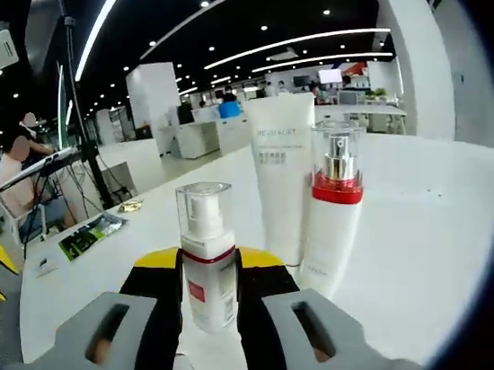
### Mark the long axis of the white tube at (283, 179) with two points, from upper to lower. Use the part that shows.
(278, 93) and (278, 264)

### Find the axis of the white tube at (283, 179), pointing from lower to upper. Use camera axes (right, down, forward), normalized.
(-0.05, -0.94, -0.33)

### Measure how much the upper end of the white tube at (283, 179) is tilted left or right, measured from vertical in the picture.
0 degrees

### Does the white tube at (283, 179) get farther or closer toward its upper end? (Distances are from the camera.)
Closer

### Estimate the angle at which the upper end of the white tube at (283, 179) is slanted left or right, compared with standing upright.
Right by 3 degrees

